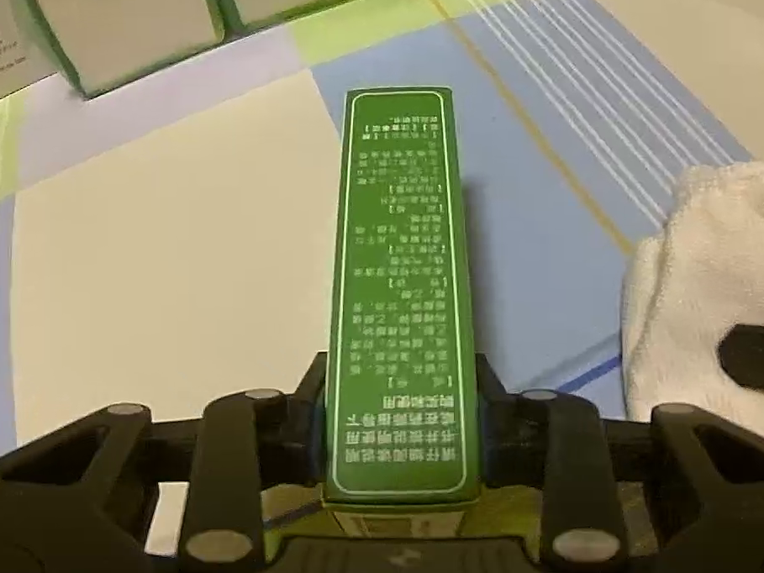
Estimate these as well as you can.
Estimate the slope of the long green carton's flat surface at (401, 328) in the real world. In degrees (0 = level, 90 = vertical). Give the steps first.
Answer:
Normal (right, down, forward): (-0.07, -0.54, -0.84)
Up: (-0.10, -0.50, -0.86)
Result: 3 degrees
